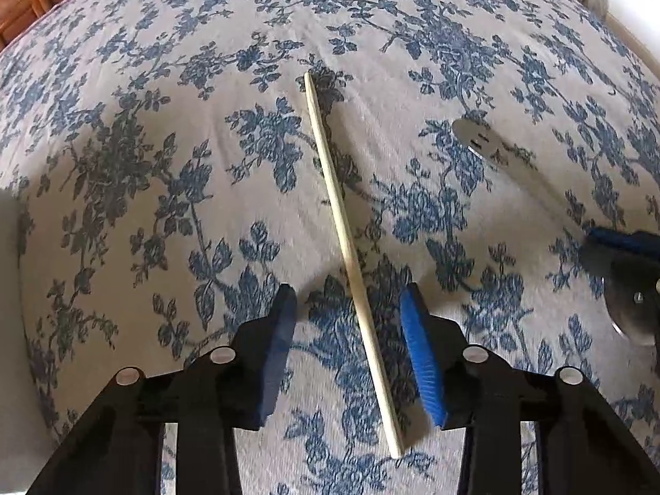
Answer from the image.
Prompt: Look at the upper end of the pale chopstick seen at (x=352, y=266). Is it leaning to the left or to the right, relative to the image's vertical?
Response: Left.

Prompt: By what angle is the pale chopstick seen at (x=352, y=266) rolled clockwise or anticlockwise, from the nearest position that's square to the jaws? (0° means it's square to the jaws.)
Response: 17° anticlockwise.

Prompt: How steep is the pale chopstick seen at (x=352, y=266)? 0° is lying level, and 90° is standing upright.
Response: 0°.

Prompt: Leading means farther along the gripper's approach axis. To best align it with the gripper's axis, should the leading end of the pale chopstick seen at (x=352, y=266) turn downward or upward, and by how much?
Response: Turn it 50° down.

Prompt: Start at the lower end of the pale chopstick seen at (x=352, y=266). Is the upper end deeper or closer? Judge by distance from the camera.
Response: Deeper.

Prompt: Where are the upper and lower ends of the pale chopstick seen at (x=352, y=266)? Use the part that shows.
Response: (x=305, y=72) and (x=400, y=457)

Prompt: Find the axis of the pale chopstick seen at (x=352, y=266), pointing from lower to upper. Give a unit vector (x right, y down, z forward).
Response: [-0.21, -0.93, 0.32]

